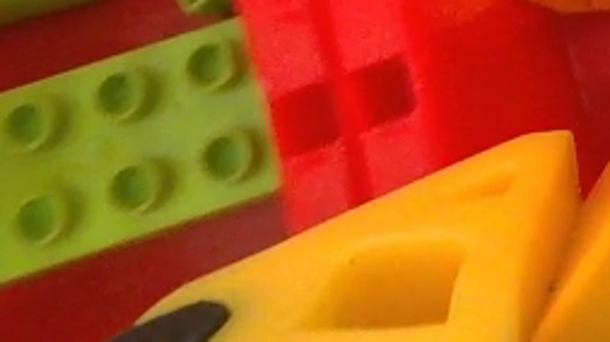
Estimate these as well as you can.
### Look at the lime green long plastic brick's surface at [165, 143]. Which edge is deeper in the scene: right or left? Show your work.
Normal (right, down, forward): x=-0.43, y=0.09, z=-0.90
Result: Left

